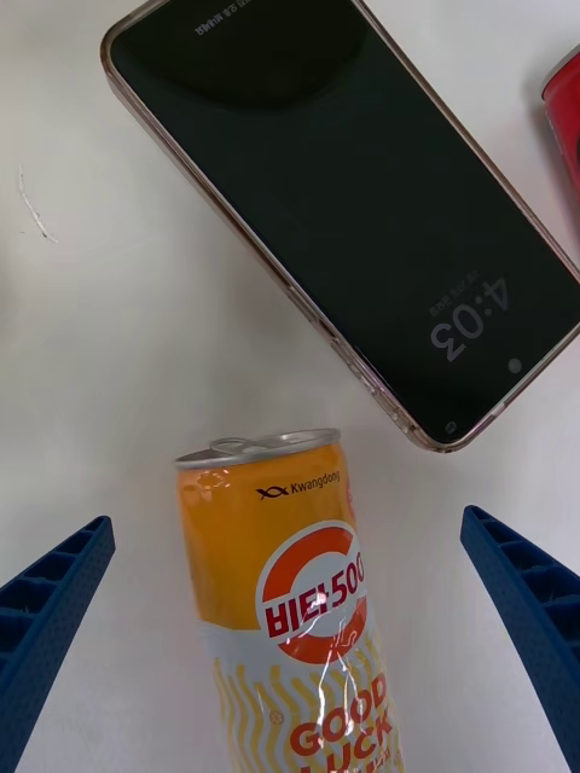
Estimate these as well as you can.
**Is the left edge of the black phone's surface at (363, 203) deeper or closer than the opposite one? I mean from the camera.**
Closer

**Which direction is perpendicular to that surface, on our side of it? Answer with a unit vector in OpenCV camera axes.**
[0.15, -0.07, -0.99]

